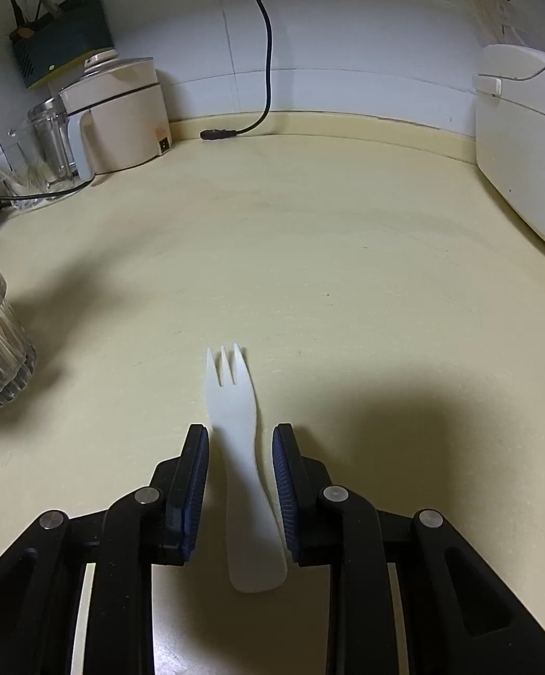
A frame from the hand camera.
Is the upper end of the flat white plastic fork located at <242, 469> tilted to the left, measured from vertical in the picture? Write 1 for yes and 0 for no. 1
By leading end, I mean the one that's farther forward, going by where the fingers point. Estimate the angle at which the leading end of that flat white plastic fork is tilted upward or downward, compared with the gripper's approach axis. up by 35 degrees
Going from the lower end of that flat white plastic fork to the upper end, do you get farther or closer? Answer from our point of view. farther
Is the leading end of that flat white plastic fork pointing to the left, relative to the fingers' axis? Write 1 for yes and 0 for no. 1
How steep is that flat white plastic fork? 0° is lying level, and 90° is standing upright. 0 degrees
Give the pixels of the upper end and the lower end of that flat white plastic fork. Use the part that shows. <221, 345> and <264, 591>
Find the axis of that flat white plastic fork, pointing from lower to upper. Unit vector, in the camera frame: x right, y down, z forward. [-0.22, -0.72, 0.66]
